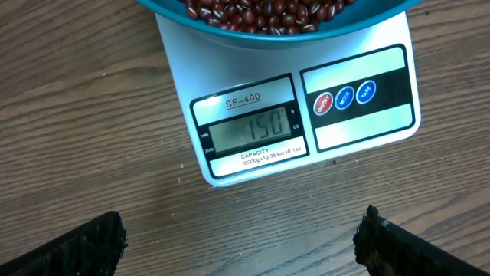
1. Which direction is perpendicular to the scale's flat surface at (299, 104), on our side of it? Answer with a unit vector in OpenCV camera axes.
(0.01, 0.17, -0.99)
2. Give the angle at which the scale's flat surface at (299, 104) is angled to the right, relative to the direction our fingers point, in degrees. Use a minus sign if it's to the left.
1
